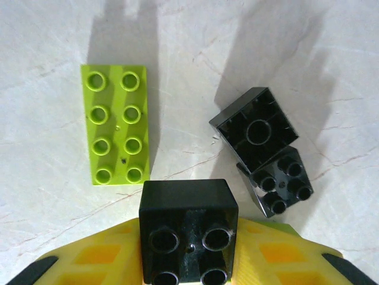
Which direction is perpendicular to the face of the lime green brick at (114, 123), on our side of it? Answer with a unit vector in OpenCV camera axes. [0.17, 0.23, -0.96]
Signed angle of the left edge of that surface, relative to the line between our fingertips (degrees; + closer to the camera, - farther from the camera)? 9
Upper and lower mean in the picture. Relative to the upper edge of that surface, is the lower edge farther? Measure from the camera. Yes
